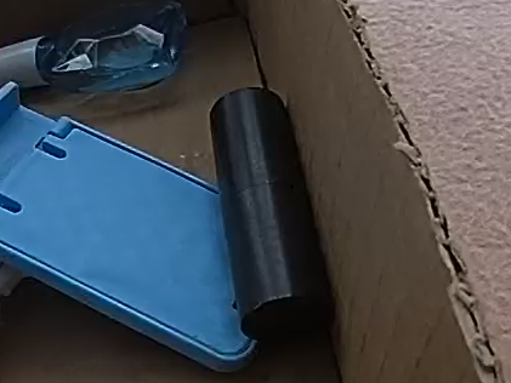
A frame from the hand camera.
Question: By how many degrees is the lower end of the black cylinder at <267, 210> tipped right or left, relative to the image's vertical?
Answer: 10 degrees right

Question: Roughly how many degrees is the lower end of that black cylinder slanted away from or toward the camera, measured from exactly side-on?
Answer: 34 degrees toward the camera

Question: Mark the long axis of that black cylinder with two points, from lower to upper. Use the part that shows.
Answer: <290, 332> and <245, 87>

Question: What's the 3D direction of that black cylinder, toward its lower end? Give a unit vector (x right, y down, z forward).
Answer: x=0.15, y=0.81, z=-0.57

